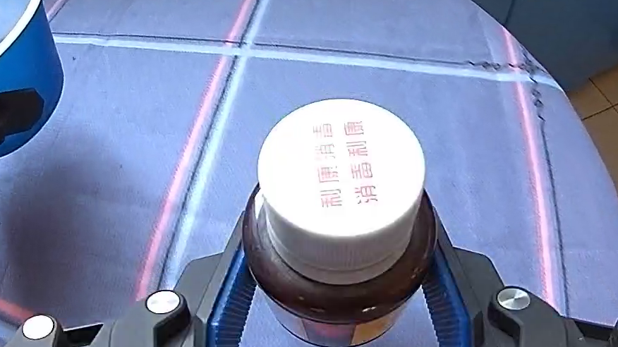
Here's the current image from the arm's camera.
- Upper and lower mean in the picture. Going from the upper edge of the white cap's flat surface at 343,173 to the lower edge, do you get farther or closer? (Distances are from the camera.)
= Closer.
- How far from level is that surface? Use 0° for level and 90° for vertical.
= 5°.
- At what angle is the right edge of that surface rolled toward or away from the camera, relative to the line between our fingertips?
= Toward by 2°.
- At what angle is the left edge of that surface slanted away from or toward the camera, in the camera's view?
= Away by 1°.
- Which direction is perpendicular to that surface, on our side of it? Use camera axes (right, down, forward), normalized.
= (-0.08, -0.47, -0.88)
